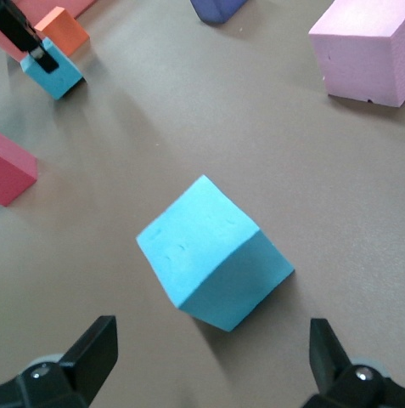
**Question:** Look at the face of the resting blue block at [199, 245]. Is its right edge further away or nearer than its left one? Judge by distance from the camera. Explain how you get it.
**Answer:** Normal (right, down, forward): [-0.50, -0.50, -0.70]
Result: Nearer.

